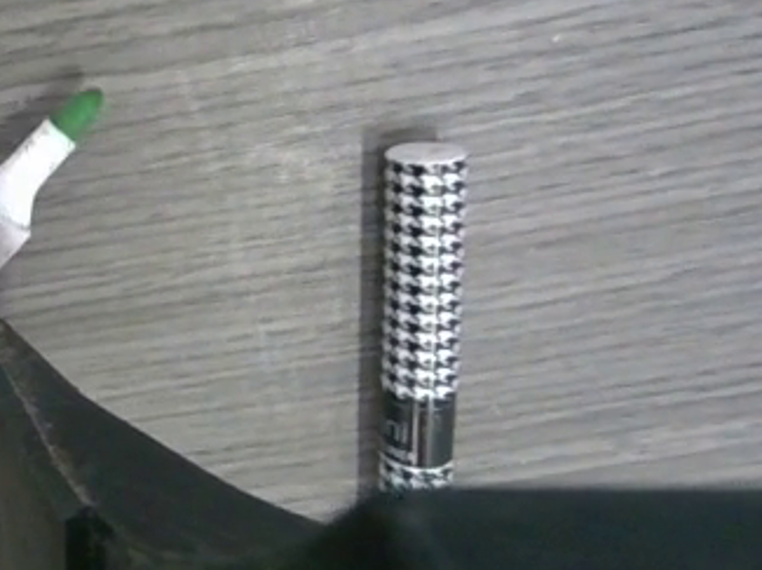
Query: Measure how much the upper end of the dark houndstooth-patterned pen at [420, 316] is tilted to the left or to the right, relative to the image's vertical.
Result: 1 deg right
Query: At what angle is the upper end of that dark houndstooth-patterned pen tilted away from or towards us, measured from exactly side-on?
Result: 25 deg towards
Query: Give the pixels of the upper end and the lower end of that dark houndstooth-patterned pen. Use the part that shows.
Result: [423, 141] and [416, 495]
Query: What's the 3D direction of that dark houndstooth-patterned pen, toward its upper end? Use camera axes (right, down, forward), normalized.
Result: x=0.02, y=-0.92, z=-0.39
